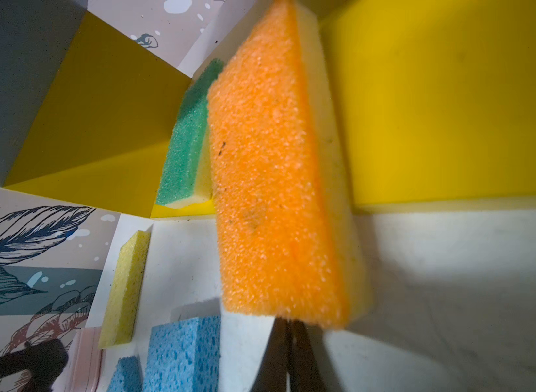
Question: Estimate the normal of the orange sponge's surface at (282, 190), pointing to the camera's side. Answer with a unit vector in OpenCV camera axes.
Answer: [-0.76, -0.09, -0.64]

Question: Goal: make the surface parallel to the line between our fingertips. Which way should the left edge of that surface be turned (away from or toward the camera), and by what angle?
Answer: turn it 45 degrees toward the camera

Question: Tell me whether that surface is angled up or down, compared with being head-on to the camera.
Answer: up

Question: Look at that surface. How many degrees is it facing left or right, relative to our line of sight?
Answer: 47 degrees left

